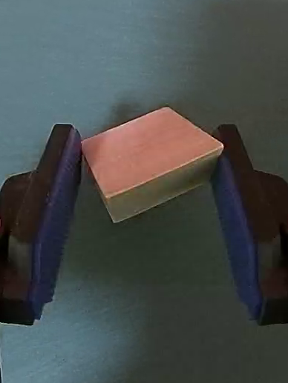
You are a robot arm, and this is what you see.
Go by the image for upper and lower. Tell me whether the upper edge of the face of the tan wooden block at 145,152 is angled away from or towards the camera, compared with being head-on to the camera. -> away from the camera
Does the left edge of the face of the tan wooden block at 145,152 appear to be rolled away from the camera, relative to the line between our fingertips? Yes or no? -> yes
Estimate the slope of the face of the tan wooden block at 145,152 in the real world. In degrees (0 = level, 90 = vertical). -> 27 degrees
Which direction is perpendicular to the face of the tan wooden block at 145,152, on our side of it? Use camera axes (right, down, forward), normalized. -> [-0.17, -0.71, -0.69]
